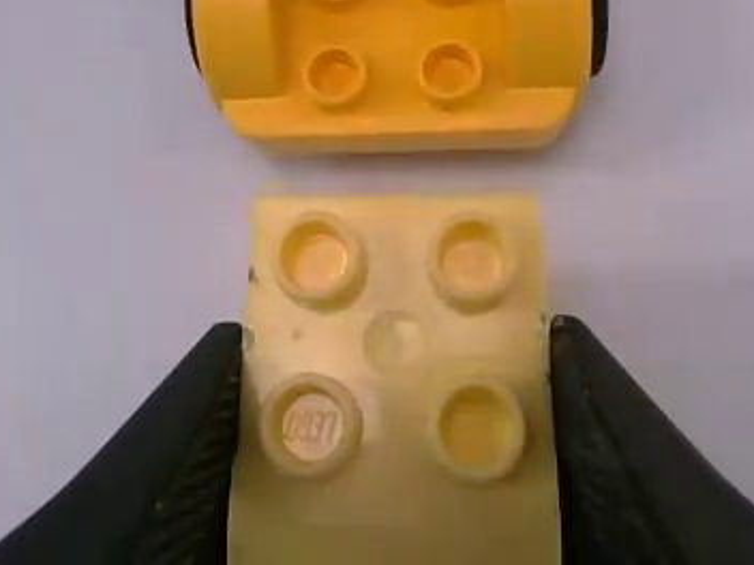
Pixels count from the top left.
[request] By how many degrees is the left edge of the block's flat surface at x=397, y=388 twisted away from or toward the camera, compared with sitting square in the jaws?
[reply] Away by 3 degrees.
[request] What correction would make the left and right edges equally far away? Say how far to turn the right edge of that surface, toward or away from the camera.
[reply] Turn it away from the camera by 4 degrees.
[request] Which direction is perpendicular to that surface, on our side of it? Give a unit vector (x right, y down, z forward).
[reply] (-0.09, -0.11, -0.99)
